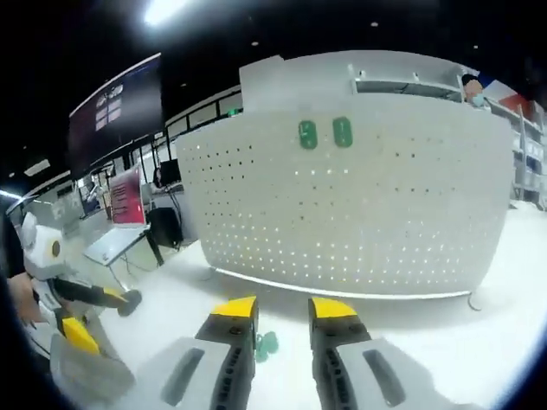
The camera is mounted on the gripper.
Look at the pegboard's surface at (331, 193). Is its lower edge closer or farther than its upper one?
Farther
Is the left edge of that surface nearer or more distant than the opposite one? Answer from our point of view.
More distant
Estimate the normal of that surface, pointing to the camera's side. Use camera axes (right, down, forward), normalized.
[-0.42, 0.35, -0.84]
